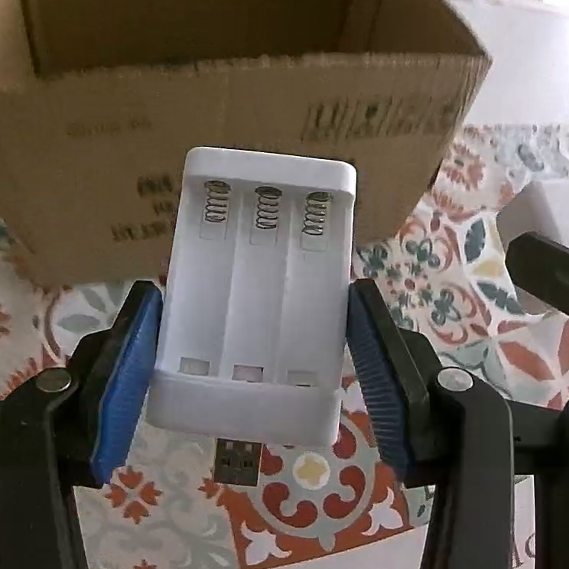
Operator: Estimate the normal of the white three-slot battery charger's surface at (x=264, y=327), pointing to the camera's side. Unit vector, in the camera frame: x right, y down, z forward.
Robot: (0.06, -0.20, -0.98)
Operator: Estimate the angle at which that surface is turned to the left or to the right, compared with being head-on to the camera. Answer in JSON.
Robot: {"direction": "right", "degrees": 1}
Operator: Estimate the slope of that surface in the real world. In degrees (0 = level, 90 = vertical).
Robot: 16 degrees
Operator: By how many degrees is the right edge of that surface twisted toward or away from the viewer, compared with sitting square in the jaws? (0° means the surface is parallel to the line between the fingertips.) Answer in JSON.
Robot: {"direction": "toward", "degrees": 1}
